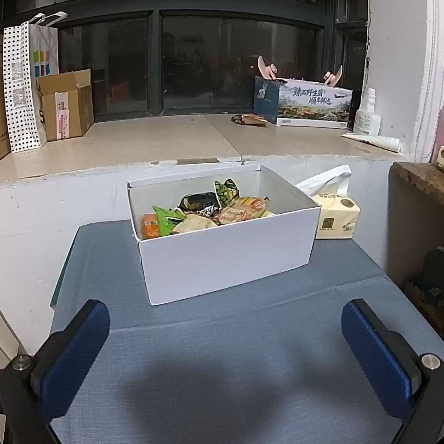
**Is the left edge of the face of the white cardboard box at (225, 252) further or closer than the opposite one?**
closer

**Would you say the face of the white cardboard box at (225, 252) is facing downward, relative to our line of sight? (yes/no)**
yes

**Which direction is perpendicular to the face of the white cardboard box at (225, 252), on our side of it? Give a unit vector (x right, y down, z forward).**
[0.37, 0.50, -0.78]

